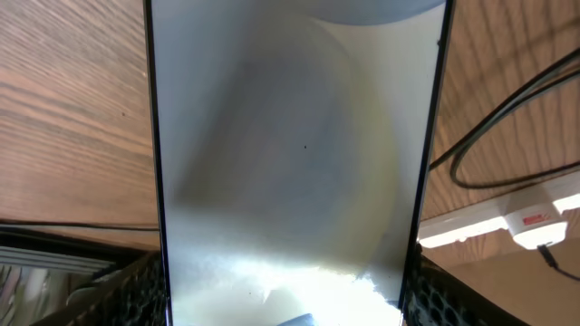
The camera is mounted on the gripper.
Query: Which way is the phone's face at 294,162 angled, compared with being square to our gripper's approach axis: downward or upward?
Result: upward
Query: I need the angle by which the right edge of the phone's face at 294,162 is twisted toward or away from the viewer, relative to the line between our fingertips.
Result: 1° toward the viewer
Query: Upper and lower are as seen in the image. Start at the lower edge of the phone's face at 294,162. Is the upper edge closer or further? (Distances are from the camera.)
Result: closer
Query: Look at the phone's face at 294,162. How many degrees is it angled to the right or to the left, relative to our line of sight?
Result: 0°
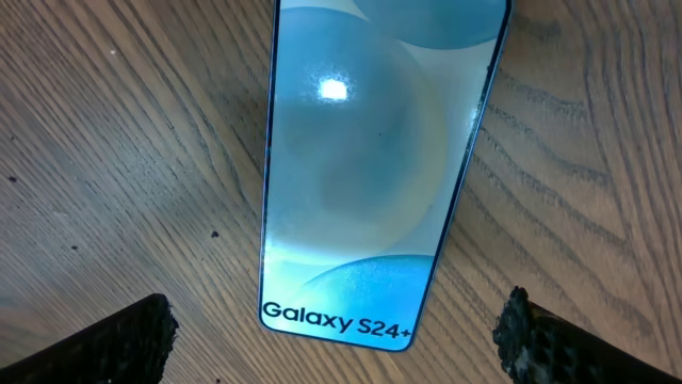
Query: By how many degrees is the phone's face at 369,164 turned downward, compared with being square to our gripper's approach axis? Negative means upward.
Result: -4
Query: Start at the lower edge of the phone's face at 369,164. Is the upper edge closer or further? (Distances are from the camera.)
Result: closer
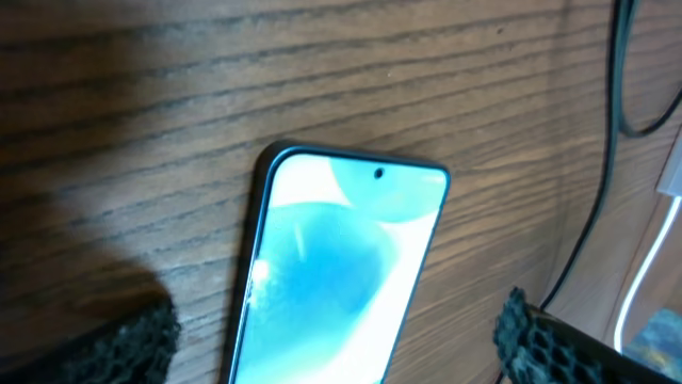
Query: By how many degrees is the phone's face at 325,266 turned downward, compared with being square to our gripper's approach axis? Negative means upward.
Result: -1
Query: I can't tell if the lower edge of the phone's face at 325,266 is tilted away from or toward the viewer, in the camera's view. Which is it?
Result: away from the viewer
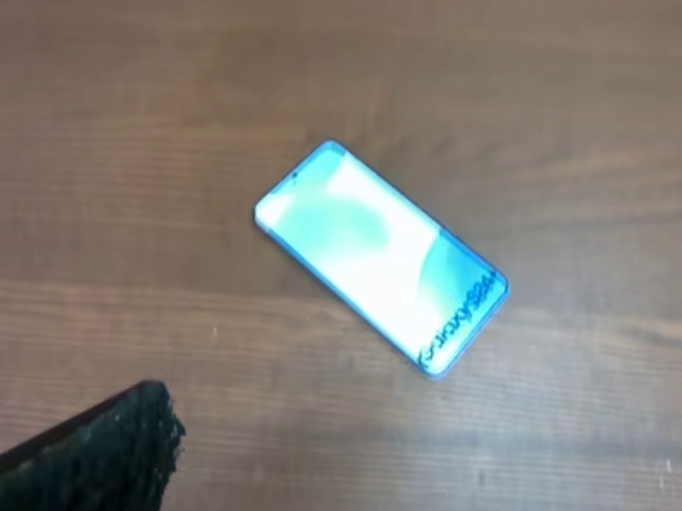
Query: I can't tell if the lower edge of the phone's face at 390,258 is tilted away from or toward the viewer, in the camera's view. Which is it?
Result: toward the viewer
